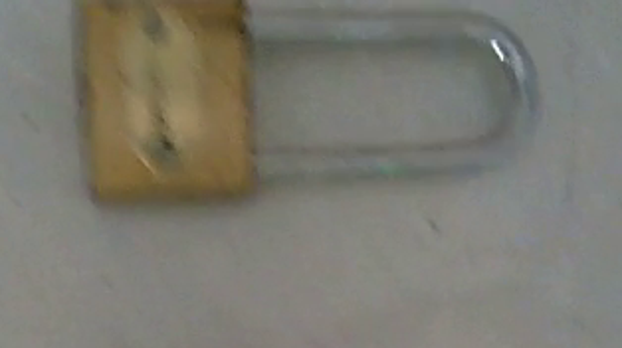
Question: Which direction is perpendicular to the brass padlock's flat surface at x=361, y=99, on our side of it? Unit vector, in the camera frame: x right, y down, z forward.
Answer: x=0.14, y=-0.25, z=-0.96

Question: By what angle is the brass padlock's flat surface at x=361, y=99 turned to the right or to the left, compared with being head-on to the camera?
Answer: 12° right

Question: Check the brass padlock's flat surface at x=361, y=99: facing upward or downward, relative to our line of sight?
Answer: up

